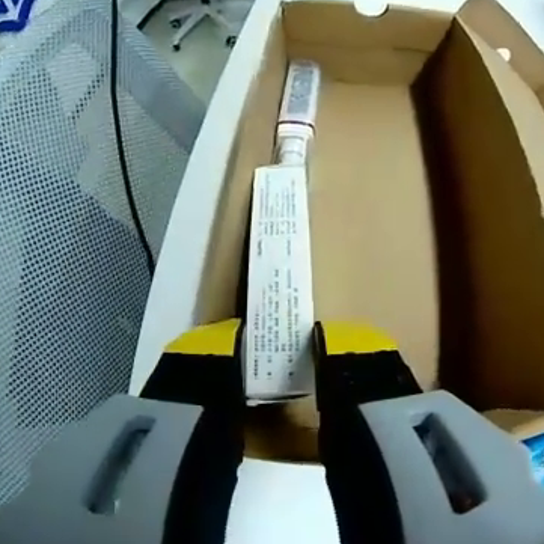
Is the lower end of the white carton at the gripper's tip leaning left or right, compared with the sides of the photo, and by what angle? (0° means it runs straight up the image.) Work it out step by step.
Ends: lower <277, 404>; upper <281, 166>
Result: Left by 1 degree.

